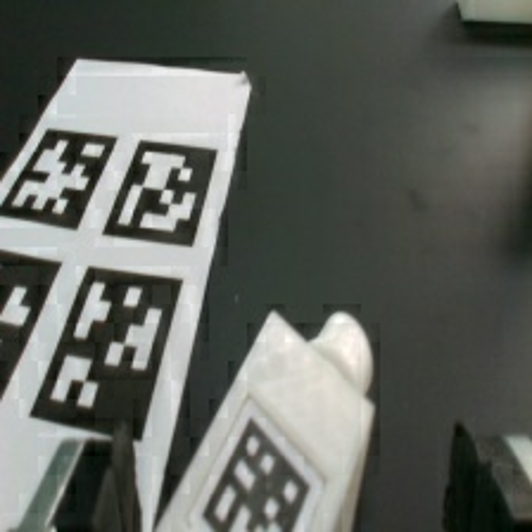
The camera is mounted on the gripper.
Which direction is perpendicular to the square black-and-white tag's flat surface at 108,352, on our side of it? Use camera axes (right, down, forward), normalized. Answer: (-0.05, -0.71, -0.70)
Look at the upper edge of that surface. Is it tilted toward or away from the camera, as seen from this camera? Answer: Away
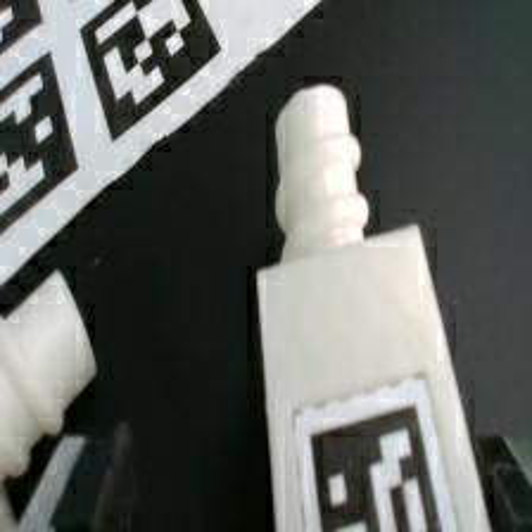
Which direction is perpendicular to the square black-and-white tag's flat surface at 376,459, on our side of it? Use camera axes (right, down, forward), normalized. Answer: (-0.11, -0.49, -0.86)
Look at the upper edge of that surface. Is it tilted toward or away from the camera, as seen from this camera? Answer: Away
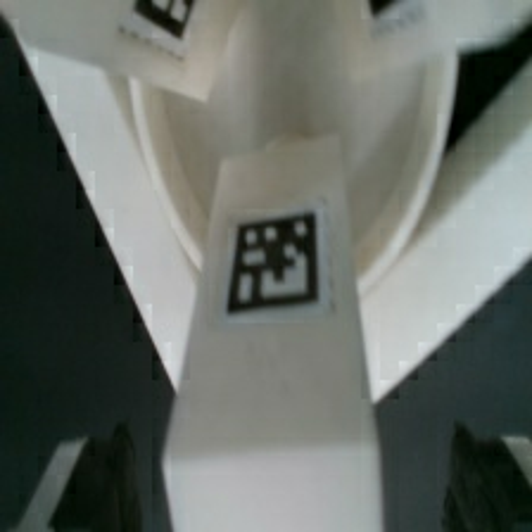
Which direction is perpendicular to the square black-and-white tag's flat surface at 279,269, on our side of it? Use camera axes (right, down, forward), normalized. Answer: (-0.19, -0.82, -0.54)
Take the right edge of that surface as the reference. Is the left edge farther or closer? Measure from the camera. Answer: Farther
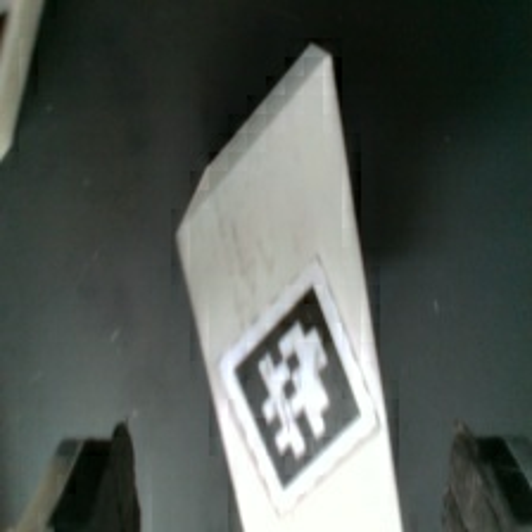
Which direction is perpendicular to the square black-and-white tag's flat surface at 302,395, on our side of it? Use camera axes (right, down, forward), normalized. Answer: (-0.04, 0.31, -0.95)
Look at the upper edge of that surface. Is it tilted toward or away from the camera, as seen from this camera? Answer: Toward
